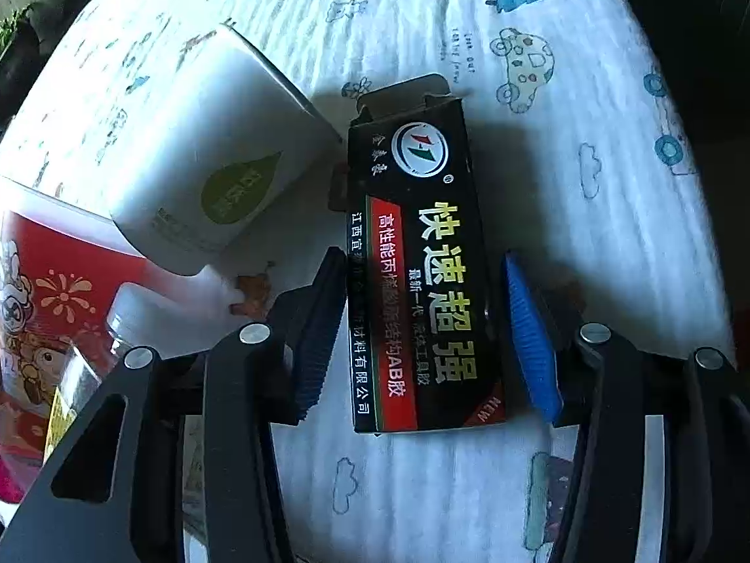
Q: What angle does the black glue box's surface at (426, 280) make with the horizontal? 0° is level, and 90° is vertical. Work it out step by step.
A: Normal (right, down, forward): x=-0.24, y=-0.25, z=-0.94
Up: x=-0.34, y=-0.25, z=-0.91
Result: 6°
